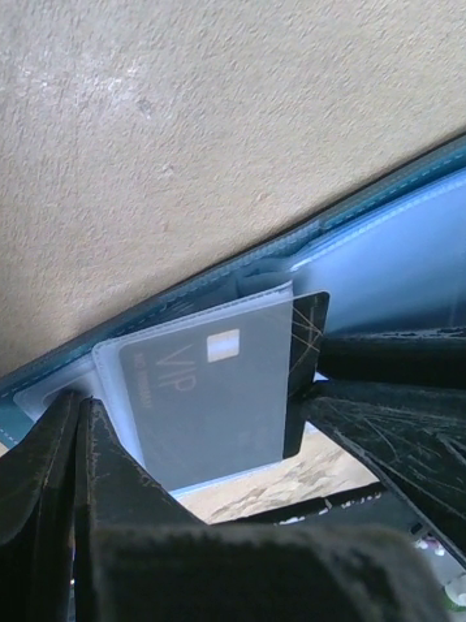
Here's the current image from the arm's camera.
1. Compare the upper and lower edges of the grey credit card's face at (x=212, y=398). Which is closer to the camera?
upper
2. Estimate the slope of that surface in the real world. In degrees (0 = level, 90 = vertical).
10°
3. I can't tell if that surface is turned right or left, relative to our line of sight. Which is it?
right
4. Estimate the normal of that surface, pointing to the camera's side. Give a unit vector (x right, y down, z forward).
[0.35, 0.65, -0.68]
